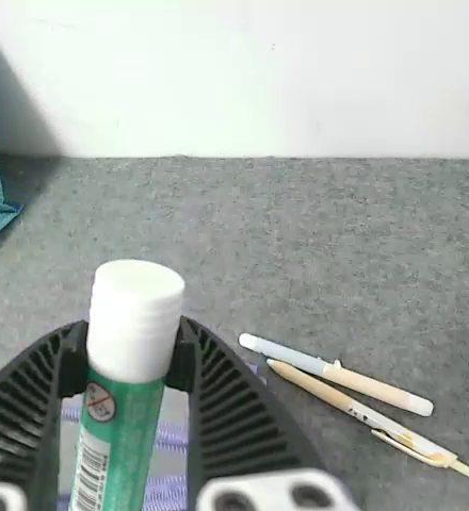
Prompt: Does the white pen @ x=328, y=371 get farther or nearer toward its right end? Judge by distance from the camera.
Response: Nearer.

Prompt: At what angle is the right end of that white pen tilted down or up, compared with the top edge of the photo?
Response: Down by 21°.

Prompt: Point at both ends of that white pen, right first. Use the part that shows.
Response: x=432, y=410 and x=239, y=336

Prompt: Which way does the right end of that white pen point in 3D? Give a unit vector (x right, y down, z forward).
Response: [0.87, 0.25, -0.43]

